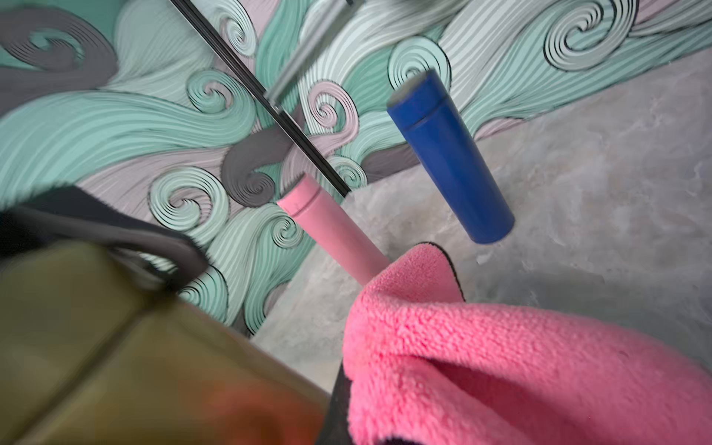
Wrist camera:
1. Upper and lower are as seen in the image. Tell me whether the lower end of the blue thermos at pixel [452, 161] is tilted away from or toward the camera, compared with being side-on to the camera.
away
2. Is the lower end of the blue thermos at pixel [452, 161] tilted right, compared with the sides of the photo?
yes
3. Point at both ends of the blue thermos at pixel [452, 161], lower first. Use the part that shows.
[498, 240] and [406, 81]
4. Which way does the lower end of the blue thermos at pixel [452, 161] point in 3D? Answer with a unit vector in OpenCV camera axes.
[0.63, 0.67, 0.39]
